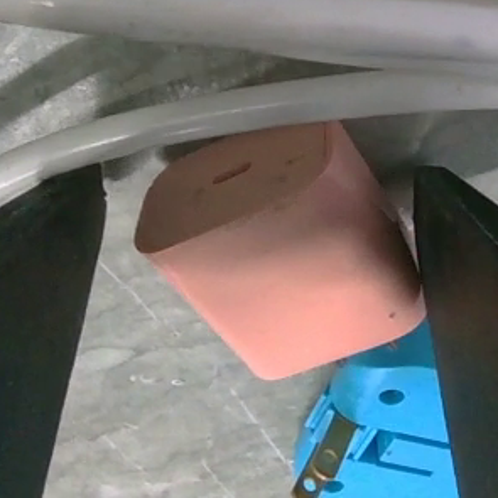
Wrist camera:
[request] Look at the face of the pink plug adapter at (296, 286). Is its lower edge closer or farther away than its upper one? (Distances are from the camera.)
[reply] farther away
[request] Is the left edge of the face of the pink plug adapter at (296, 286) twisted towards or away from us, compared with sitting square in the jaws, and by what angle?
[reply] away from us by 1 degree
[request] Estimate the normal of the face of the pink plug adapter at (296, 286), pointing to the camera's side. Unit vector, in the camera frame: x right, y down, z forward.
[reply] (-0.06, 0.70, -0.71)
